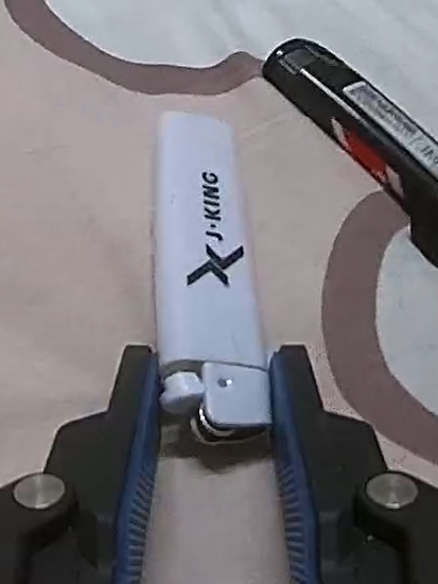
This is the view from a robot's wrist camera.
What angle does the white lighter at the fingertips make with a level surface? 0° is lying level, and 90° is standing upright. 2°
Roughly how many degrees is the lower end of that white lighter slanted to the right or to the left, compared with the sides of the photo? right by 5°
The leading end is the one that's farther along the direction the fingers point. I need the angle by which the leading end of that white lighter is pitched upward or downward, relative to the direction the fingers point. up by 33°
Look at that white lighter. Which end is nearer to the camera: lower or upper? lower
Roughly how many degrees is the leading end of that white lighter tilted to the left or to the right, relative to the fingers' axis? left by 5°
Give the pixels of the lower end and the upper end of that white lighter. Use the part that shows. x=220, y=440 and x=192, y=110
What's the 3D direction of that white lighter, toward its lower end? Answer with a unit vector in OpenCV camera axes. (0.08, 0.83, -0.55)
